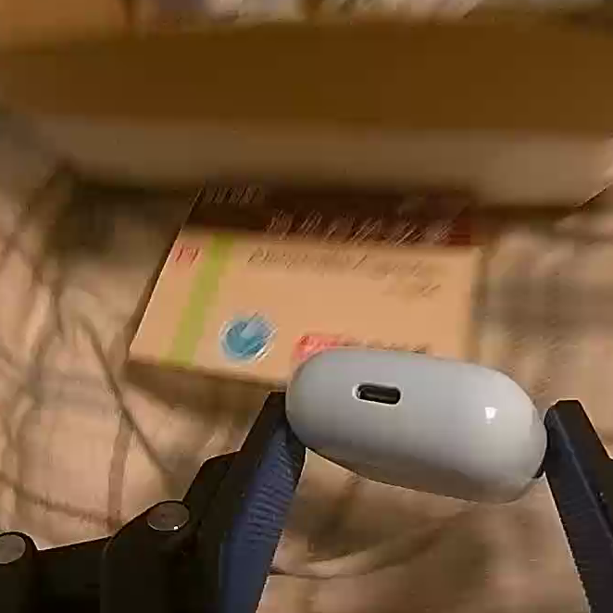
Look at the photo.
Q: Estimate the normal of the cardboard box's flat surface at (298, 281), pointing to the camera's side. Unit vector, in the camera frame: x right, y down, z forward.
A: x=-0.26, y=-0.47, z=-0.84
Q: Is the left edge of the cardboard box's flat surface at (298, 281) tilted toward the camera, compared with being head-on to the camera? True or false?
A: False
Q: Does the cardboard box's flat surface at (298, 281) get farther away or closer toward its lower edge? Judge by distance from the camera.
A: Closer
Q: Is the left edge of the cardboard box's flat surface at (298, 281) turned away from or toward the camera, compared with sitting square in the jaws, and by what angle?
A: Away by 5°
